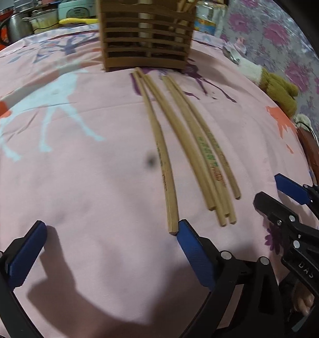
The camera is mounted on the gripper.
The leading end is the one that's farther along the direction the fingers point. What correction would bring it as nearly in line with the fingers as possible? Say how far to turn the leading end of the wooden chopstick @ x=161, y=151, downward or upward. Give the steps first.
Ends: upper x=136, y=71; lower x=176, y=234
Axis, lower to upper (right, down, forward): [-0.17, -0.88, 0.45]
Fingers: [-0.30, -0.22, 0.93]
Result: turn it 49° downward
